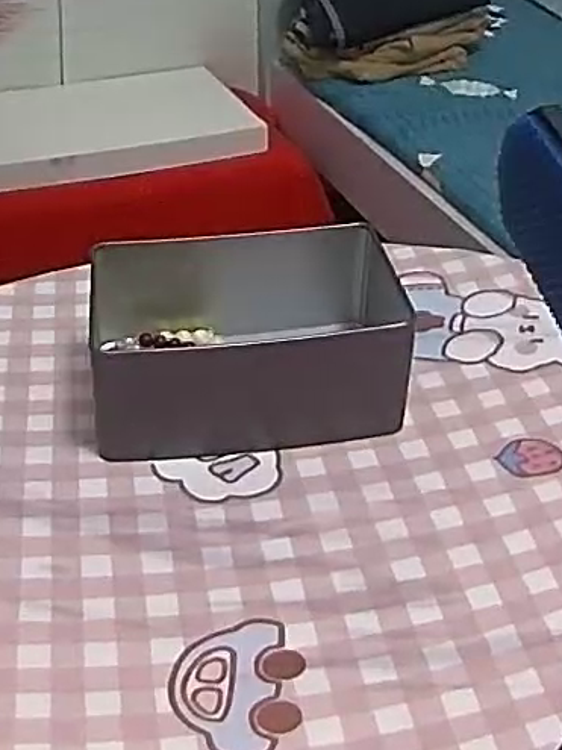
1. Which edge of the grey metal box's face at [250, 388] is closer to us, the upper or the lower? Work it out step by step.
Normal (right, down, forward): (0.17, 0.63, -0.76)
Result: The upper edge
